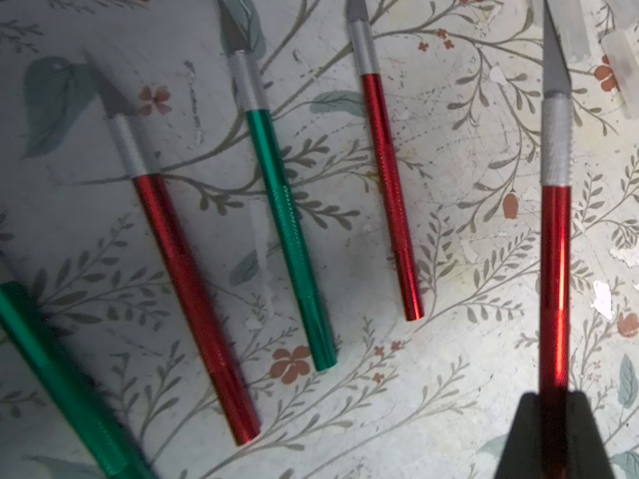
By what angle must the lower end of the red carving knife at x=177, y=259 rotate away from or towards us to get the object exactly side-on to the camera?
turn it away from us by 4 degrees
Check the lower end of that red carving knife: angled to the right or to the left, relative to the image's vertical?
to the right
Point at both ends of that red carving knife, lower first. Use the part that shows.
x=250, y=440 and x=95, y=56
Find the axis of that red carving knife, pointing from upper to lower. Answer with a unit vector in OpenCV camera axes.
(0.34, 0.94, -0.01)
